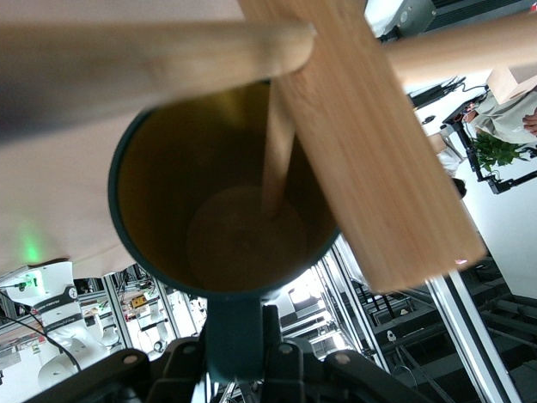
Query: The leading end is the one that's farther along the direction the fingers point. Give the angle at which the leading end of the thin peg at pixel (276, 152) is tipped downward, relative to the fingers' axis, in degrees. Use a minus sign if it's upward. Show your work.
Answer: Ends: lower (271, 218); upper (282, 81)
Axis, upper to lower (right, down, forward): [-0.02, 0.35, 0.94]
Fingers: [-0.01, -0.06, 1.00]
Result: 24
